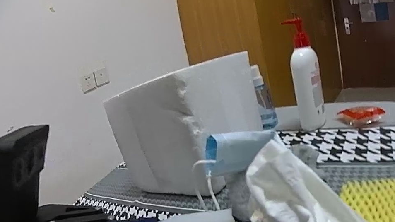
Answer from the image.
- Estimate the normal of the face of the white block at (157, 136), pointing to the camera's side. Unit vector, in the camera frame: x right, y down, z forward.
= (-0.58, 0.33, -0.75)
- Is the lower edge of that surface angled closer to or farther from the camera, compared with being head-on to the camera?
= Farther
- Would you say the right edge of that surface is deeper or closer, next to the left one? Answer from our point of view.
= Closer
